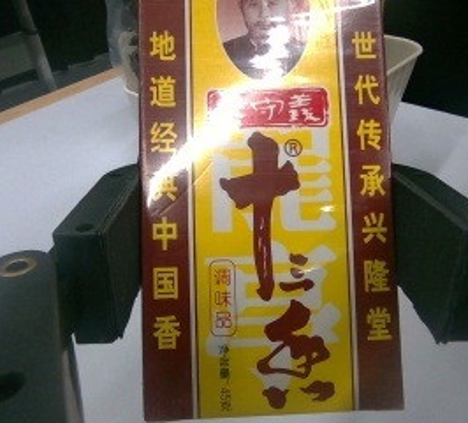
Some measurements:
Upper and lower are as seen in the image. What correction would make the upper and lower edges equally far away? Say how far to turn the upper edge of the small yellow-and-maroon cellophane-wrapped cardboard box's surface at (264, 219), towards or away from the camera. Turn it towards the camera by 3°.
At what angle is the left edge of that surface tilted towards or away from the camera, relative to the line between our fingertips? Towards the camera by 3°.
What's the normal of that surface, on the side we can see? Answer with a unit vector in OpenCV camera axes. x=0.04, y=-0.07, z=-1.00
